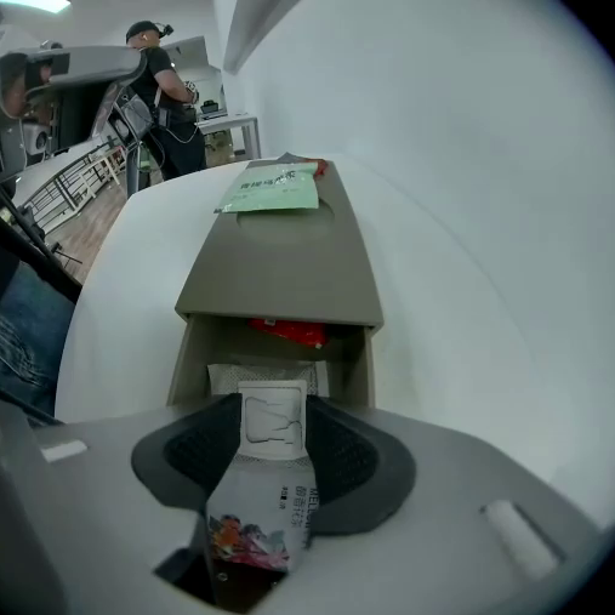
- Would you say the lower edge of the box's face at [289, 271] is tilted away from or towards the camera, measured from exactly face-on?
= Towards the camera.
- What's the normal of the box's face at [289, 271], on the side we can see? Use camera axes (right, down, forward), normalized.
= x=0.09, y=-0.49, z=-0.87
